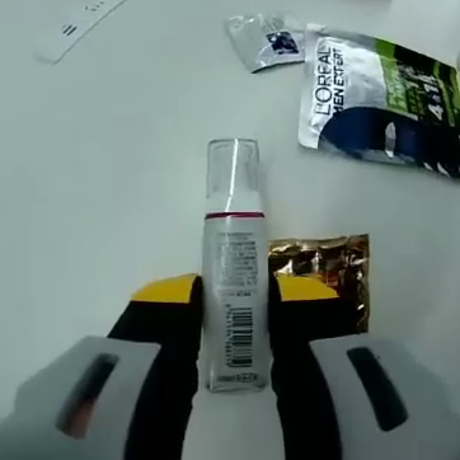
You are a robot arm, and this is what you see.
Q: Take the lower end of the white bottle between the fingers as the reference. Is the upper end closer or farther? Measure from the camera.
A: farther
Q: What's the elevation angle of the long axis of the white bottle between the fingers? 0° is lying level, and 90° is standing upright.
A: 9 degrees
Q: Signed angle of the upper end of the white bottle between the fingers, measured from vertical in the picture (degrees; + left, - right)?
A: 1
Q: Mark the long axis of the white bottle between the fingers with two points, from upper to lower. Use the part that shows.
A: (x=231, y=139) and (x=238, y=391)
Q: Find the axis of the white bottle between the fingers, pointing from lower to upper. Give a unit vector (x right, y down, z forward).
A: [-0.02, -0.96, 0.29]
